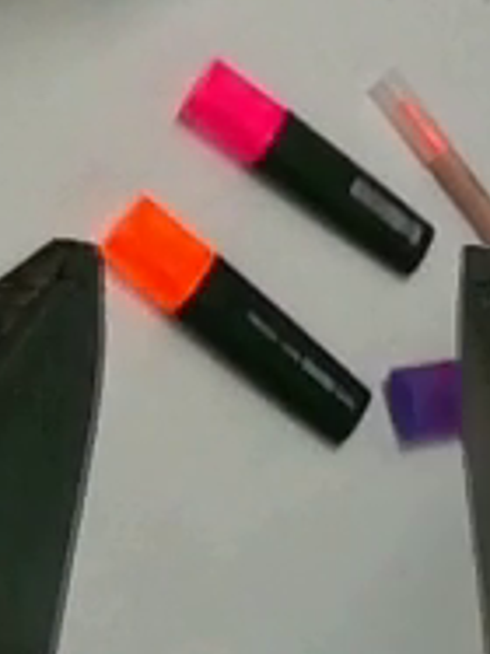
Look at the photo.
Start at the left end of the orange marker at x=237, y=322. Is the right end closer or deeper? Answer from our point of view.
deeper

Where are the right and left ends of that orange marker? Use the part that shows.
x=358, y=424 and x=117, y=221

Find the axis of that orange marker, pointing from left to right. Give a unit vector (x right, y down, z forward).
[0.75, 0.63, 0.20]

